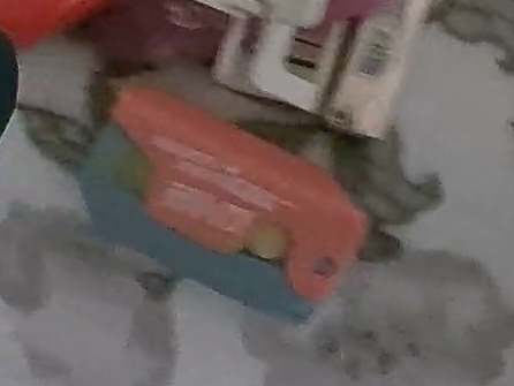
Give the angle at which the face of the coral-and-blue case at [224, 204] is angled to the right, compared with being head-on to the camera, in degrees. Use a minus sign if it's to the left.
-6
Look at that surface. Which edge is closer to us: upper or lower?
the upper edge
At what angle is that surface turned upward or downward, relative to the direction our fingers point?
upward by 34°
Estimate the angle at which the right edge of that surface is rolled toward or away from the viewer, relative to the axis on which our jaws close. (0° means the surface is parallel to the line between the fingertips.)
toward the viewer by 1°
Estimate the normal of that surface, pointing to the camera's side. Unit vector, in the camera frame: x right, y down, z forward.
[-0.06, 0.19, -0.98]
